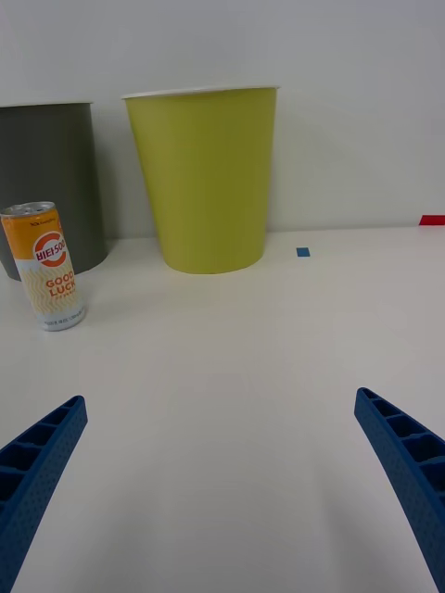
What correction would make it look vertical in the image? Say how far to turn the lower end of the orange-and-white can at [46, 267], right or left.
Turn it left by 18 deg.
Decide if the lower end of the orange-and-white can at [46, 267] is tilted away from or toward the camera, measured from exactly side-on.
Away.
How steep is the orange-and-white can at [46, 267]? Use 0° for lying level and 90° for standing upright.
90 deg.
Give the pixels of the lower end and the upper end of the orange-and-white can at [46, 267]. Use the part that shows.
[65, 328] and [25, 203]
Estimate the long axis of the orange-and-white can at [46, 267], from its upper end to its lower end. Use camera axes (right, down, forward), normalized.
(0.06, 0.88, 0.48)
